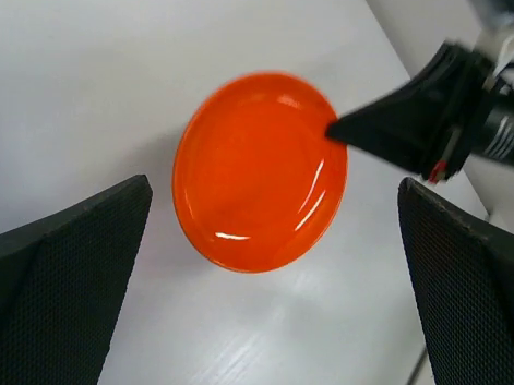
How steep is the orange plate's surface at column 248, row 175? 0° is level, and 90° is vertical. 23 degrees
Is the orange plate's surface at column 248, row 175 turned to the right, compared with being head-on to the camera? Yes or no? Yes
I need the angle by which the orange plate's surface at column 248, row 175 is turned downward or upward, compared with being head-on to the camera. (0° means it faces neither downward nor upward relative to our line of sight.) 7 degrees downward
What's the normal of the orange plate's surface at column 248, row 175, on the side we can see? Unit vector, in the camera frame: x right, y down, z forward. [0.50, 0.14, -0.85]
